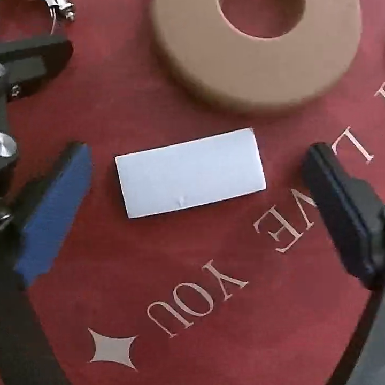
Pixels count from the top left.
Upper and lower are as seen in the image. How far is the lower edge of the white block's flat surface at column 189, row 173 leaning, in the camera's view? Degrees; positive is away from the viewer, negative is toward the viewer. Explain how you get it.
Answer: Normal (right, down, forward): [-0.01, 0.13, -0.99]
Result: 4
